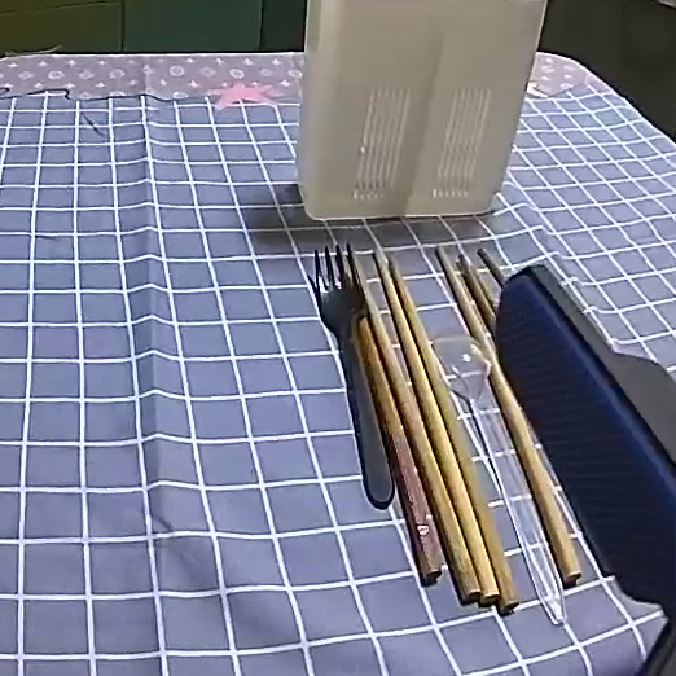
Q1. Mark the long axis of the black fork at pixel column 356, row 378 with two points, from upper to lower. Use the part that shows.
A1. column 326, row 248 and column 382, row 508

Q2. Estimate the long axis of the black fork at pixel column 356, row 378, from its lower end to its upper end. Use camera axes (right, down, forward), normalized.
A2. (-0.15, -0.69, 0.71)

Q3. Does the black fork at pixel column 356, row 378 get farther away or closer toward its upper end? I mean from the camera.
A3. Farther away.

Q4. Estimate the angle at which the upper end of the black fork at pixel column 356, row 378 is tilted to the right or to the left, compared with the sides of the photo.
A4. To the left by 12°.

